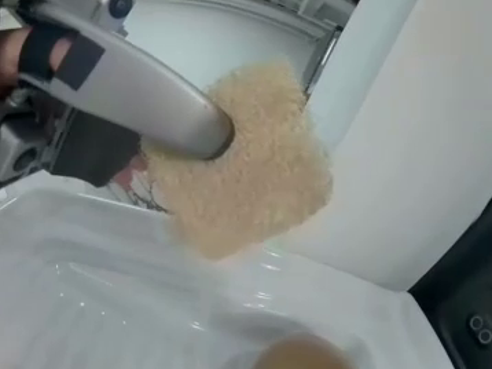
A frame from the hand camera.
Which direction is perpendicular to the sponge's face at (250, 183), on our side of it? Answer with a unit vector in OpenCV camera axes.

x=-0.02, y=0.08, z=-1.00

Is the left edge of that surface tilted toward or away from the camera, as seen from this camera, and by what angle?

0 degrees.

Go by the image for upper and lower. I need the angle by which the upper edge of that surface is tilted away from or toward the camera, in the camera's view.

4 degrees toward the camera.

